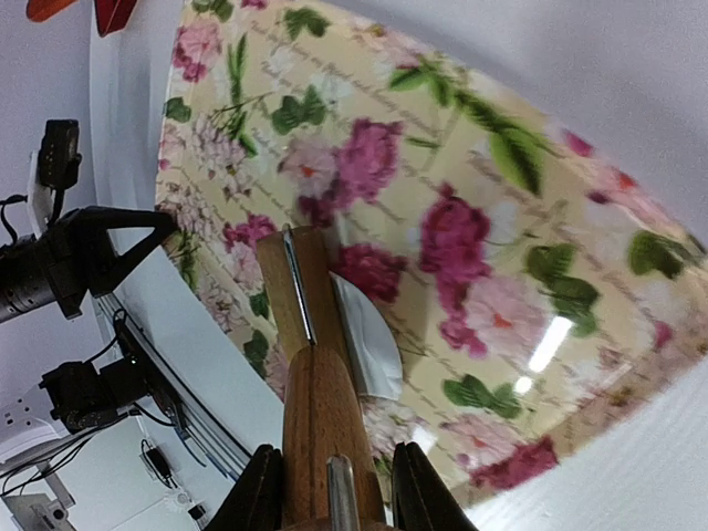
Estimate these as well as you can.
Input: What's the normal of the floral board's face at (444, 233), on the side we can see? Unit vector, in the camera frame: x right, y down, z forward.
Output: x=-0.61, y=0.33, z=-0.72
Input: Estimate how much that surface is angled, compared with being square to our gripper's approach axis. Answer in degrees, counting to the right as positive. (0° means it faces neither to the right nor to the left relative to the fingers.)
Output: -39
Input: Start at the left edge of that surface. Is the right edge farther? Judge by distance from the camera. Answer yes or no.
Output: No.
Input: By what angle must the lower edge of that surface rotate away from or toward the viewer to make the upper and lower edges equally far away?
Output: Turn it 17 degrees toward the viewer.
